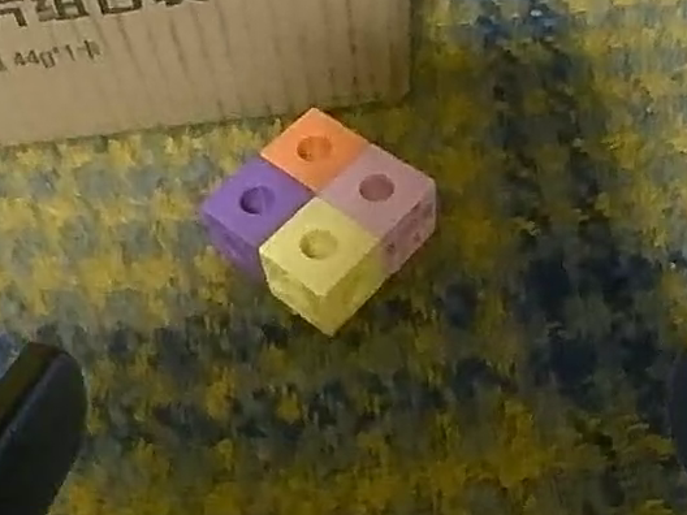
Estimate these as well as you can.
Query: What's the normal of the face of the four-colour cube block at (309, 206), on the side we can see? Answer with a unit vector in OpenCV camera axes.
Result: [-0.08, -0.52, -0.85]
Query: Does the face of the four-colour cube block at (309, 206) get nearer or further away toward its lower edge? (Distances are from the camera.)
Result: Nearer
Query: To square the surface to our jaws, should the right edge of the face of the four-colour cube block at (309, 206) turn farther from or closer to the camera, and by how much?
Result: Turn it farther from the camera by 3°
